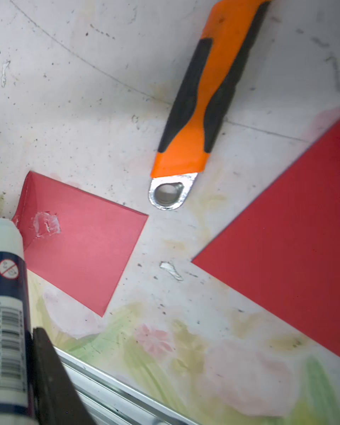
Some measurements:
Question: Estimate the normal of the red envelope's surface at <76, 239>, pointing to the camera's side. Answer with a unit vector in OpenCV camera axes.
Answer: [-0.07, 0.33, -0.94]

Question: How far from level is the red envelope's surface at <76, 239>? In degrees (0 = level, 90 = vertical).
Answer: 0 degrees

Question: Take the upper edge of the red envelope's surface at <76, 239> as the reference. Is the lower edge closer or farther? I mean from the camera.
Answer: Farther

